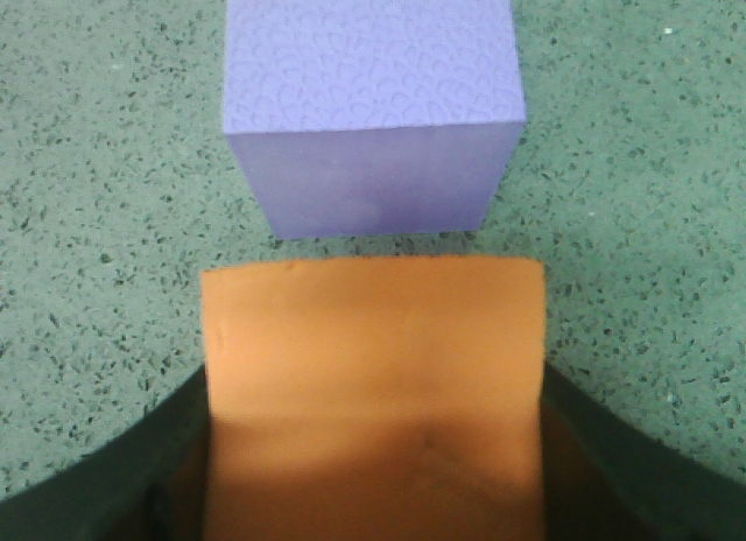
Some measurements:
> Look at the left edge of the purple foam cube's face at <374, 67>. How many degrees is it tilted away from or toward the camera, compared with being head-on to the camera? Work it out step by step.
Normal (right, down, forward): (-0.04, -0.31, -0.95)
Result: 3° away from the camera.
